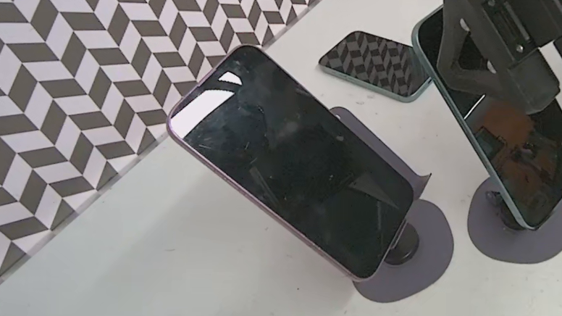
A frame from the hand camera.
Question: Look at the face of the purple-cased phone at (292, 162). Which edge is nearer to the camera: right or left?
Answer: The left edge

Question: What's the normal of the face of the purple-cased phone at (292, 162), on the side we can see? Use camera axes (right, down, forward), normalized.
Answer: x=0.27, y=-0.13, z=-0.95

